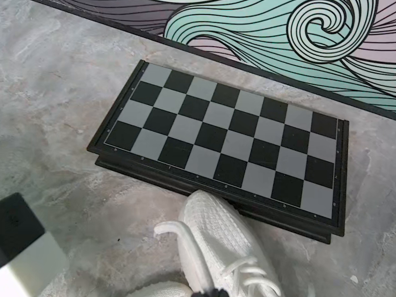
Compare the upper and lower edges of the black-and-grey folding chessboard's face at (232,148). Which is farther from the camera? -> upper
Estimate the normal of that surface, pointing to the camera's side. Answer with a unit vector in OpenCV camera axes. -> (0.05, -0.51, -0.86)
